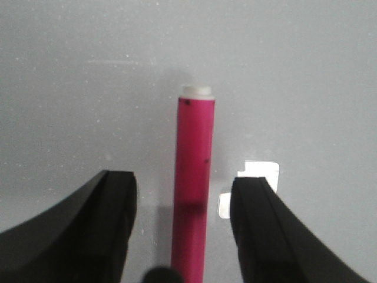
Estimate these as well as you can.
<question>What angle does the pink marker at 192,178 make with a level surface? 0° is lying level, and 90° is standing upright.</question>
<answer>1°</answer>
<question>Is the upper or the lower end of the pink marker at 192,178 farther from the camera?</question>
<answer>Lower</answer>
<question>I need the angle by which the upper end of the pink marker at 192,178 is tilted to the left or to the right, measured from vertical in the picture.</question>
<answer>Right by 4°</answer>
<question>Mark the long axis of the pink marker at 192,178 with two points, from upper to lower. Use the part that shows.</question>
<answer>198,86 and 185,282</answer>
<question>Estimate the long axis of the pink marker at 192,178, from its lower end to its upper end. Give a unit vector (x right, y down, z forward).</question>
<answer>(0.06, -0.98, -0.21)</answer>
